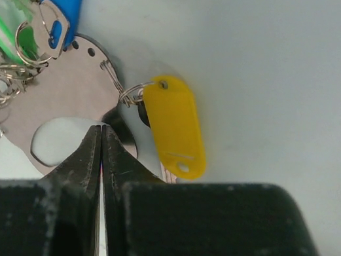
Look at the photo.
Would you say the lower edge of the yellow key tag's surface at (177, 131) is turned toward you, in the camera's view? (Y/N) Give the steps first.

Normal (right, down, forward): (-0.48, 0.48, -0.73)
Result: N

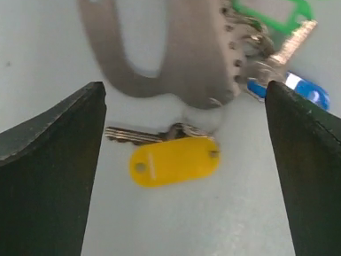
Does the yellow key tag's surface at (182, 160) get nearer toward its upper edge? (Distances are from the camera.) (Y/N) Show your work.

Normal (right, down, forward): (0.03, 0.08, -1.00)
Result: Y

